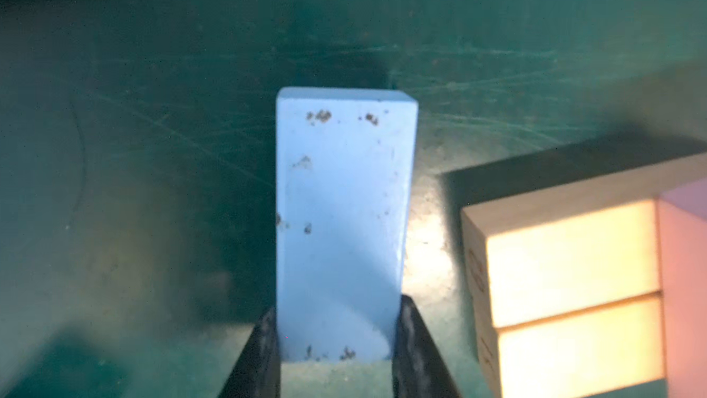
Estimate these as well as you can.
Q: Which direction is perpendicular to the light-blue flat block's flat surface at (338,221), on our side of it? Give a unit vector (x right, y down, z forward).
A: [0.09, 0.43, -0.90]
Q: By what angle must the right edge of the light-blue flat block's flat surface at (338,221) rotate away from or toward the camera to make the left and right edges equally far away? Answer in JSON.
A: {"turn": "toward", "degrees": 3}
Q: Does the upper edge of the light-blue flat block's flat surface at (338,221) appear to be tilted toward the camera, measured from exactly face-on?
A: Yes.
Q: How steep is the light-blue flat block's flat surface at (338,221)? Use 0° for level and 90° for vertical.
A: 2°.
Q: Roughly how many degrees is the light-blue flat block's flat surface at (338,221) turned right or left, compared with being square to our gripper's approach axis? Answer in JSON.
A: {"direction": "right", "degrees": 1}
